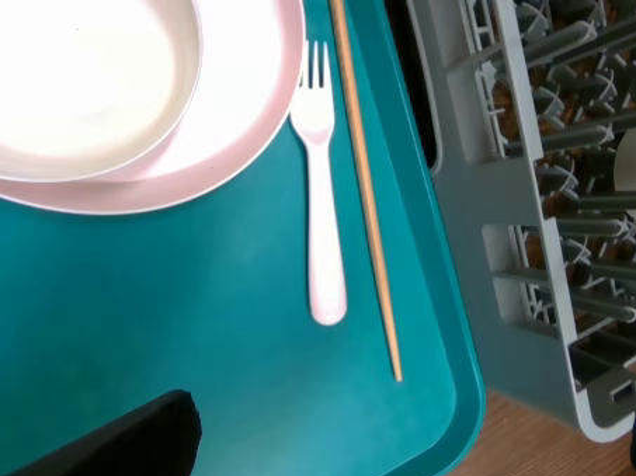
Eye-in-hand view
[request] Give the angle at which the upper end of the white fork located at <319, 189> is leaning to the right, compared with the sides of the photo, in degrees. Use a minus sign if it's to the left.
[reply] -4
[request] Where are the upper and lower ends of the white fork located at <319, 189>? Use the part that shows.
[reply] <308, 42> and <330, 325>
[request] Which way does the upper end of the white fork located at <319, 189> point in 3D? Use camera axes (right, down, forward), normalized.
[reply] [-0.07, -1.00, -0.06]
